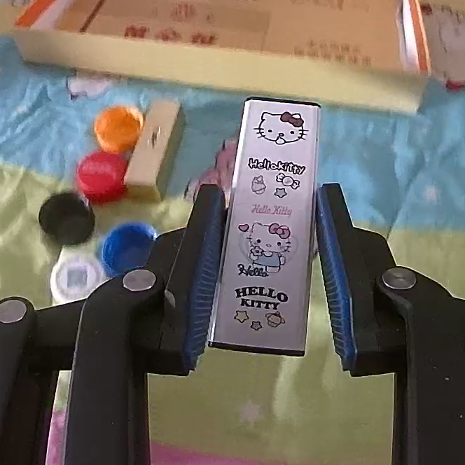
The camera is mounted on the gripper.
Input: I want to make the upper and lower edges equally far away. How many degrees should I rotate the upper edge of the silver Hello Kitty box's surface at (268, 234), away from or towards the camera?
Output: turn it towards the camera by 16°
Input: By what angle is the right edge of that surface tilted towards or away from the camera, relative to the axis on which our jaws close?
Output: away from the camera by 1°
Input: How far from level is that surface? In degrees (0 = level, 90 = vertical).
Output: 12°
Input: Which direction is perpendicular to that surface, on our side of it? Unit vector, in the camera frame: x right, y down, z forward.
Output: x=-0.06, y=-0.28, z=-0.96
